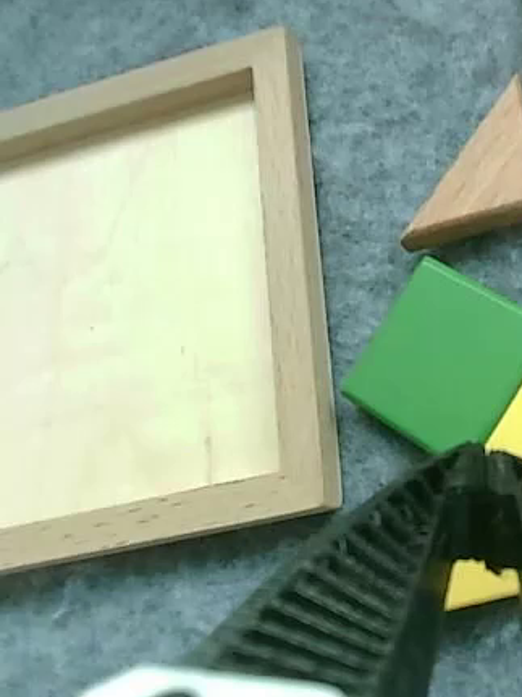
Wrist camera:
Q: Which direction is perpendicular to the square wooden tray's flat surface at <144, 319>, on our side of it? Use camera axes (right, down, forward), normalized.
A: [-0.52, -0.24, -0.82]
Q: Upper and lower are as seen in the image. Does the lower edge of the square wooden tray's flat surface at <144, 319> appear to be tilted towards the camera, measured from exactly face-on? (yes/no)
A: Yes.
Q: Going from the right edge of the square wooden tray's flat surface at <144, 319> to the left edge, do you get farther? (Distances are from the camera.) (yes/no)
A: Yes.
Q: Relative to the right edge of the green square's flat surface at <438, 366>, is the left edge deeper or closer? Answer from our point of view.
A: Deeper.
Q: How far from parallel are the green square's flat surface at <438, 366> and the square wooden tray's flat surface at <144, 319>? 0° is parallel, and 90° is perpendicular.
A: 1°.
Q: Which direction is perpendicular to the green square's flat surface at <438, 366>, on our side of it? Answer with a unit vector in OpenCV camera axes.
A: [-0.53, -0.26, -0.81]
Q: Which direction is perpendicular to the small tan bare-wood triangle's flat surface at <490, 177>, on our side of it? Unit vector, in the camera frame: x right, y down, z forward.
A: [-0.51, -0.31, -0.80]
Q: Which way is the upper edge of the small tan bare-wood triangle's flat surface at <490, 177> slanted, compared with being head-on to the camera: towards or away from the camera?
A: Away.
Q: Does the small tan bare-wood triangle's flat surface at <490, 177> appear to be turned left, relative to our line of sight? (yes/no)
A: Yes.
